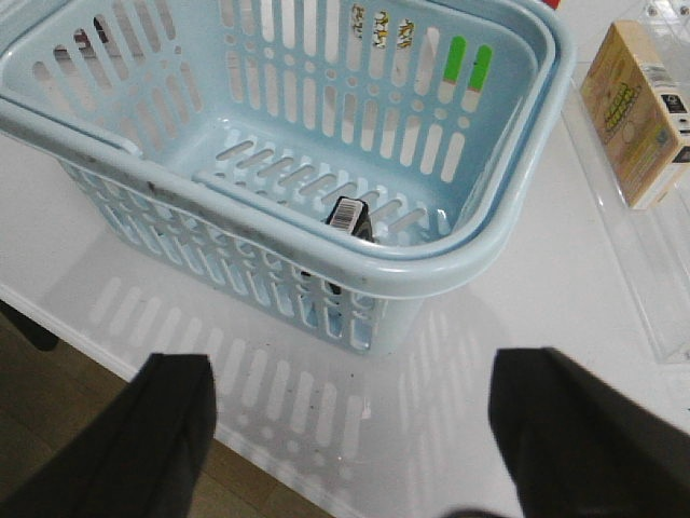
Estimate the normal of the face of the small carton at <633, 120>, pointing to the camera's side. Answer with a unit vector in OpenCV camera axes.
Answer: (-1.00, 0.03, -0.07)
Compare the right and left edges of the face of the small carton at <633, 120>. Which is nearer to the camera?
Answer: right
